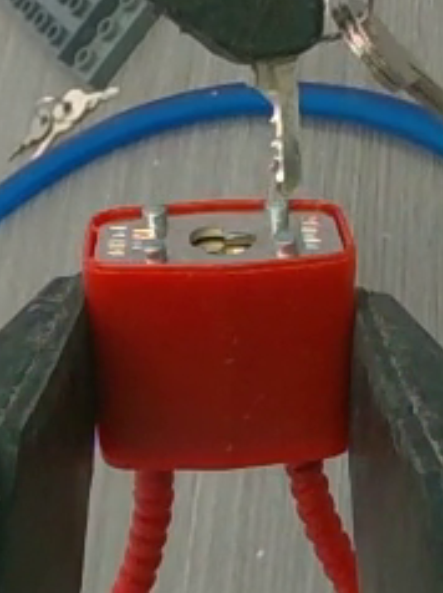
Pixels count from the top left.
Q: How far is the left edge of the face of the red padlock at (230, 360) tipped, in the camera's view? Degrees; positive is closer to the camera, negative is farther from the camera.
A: 4
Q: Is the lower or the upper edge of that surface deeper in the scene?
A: the lower edge
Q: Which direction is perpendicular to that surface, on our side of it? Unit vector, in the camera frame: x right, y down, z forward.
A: [0.05, 0.43, -0.90]
